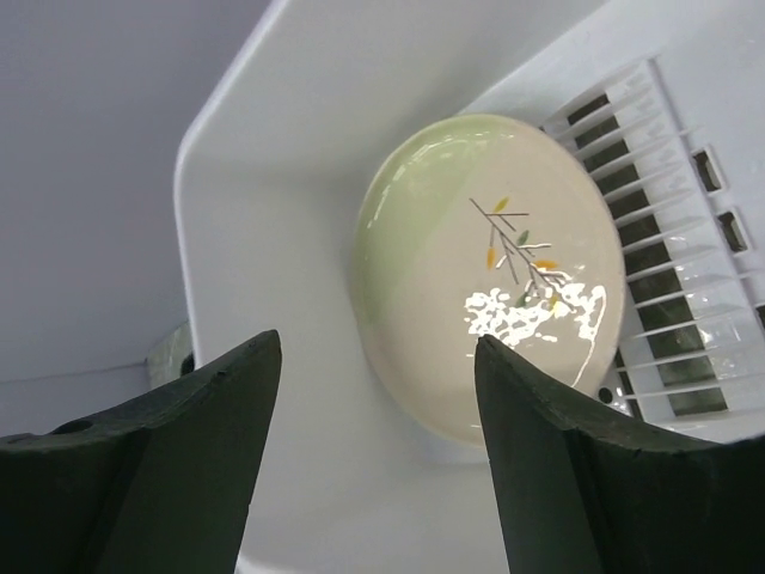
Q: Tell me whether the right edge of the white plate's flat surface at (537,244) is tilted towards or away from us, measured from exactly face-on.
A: towards us
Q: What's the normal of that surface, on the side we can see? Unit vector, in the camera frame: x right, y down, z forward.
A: [-0.70, 0.15, -0.70]
